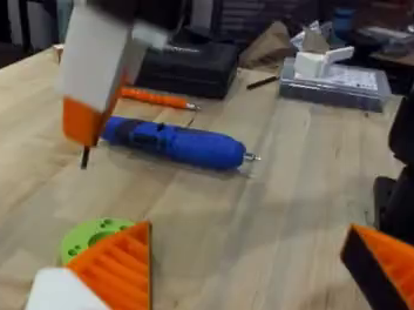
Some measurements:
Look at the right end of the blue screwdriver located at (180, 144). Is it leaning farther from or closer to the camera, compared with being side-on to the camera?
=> closer to the camera
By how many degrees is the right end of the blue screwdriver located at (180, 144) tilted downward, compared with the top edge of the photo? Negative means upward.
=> 12
